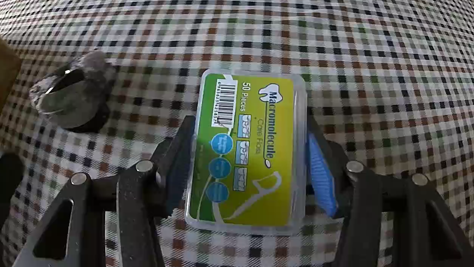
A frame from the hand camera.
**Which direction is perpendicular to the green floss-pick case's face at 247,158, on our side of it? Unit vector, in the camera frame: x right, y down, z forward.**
x=-0.05, y=-0.25, z=-0.97

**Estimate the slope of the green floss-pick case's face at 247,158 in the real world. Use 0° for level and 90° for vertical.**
3 degrees

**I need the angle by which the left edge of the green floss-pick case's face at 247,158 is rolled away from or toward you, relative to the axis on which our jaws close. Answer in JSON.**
{"direction": "away", "degrees": 1}

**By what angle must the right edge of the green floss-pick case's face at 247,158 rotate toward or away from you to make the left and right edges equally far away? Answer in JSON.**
{"turn": "away", "degrees": 1}

